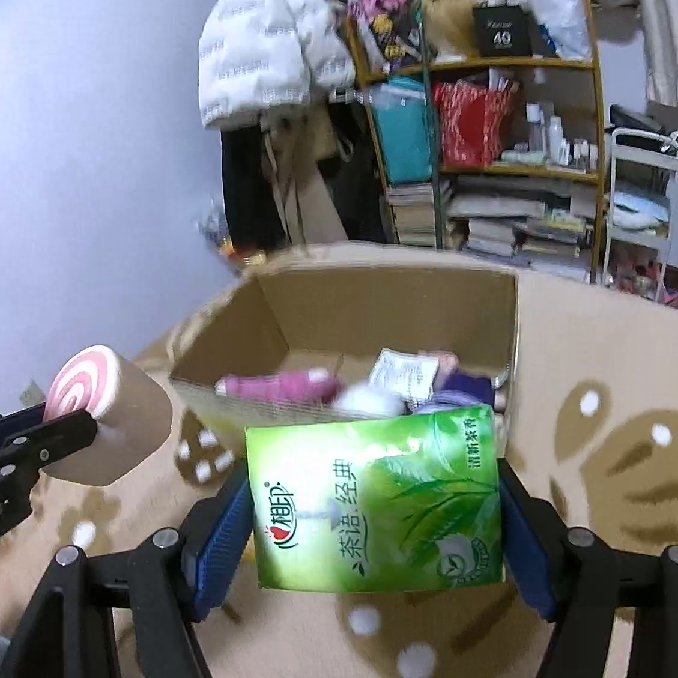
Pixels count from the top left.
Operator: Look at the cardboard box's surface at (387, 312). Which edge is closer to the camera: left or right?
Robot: Right
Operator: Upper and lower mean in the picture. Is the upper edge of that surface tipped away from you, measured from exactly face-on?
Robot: No
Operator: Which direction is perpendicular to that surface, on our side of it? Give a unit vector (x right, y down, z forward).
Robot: x=-0.38, y=0.65, z=-0.66
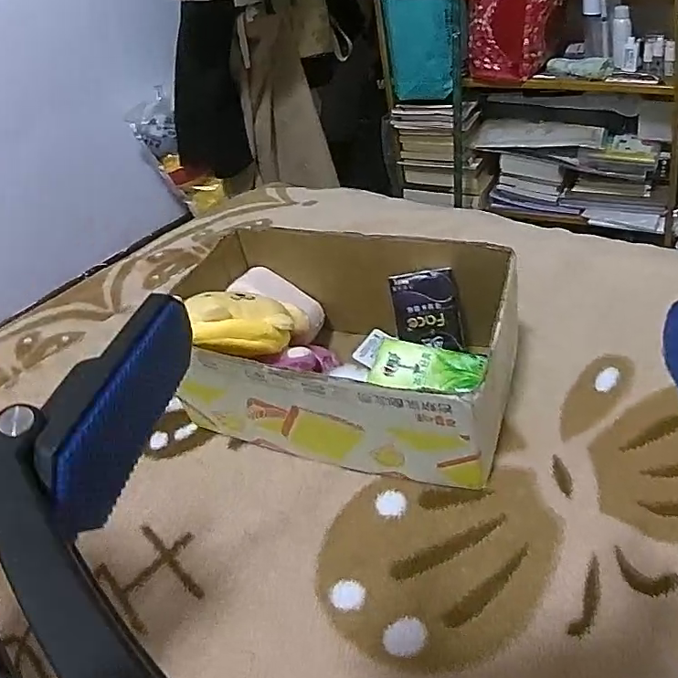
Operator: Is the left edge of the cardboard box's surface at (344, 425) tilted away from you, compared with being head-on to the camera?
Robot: Yes
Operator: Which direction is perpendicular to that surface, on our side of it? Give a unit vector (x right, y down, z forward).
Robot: x=-0.36, y=0.70, z=-0.62
